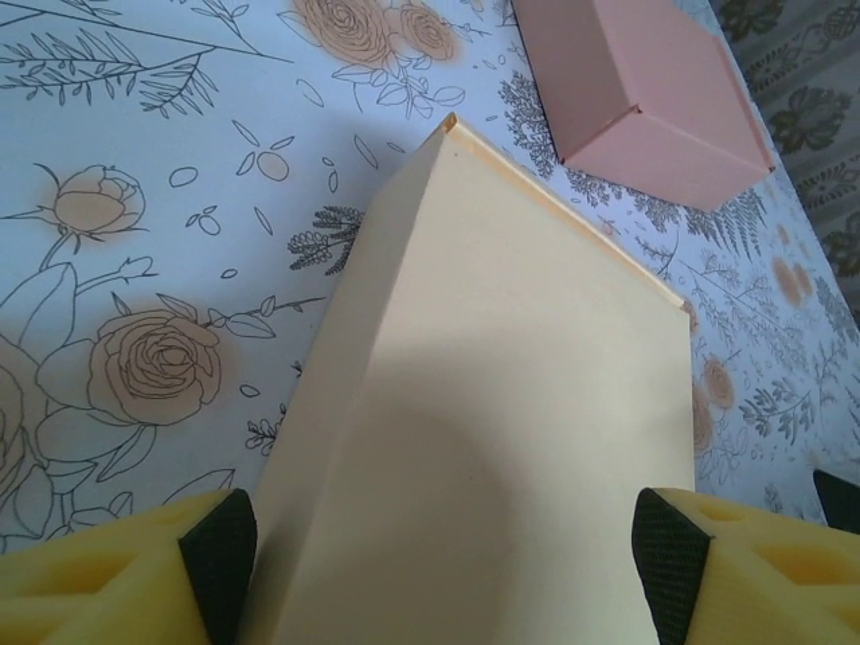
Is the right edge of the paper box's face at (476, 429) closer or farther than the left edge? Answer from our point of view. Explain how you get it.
Normal (right, down, forward): x=0.57, y=-0.28, z=-0.77
Result: Farther

